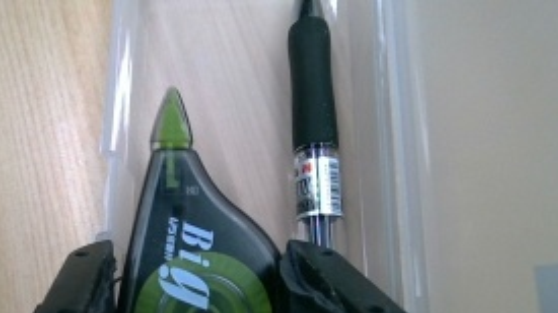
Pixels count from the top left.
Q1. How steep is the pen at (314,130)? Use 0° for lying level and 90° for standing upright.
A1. 4°

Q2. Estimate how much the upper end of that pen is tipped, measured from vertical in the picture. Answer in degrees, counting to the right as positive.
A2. -4

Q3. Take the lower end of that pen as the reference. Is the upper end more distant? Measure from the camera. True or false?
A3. true

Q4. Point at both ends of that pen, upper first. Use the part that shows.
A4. (305,1) and (322,247)

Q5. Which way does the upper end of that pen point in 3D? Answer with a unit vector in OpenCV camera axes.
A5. (-0.07, -0.94, 0.33)

